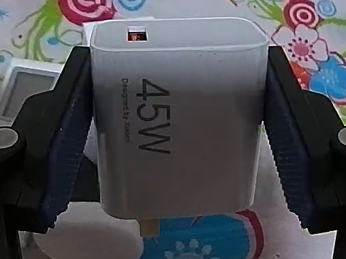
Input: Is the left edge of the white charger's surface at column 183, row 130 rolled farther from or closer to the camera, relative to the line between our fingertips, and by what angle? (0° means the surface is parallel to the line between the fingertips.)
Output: 5° closer.
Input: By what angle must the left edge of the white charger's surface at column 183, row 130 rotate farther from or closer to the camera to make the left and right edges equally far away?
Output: Turn it 7° farther from the camera.
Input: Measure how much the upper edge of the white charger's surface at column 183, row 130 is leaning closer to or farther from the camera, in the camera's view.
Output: 31° closer.
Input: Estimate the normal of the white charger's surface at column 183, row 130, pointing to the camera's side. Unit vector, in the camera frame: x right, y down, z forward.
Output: x=0.08, y=0.51, z=-0.86
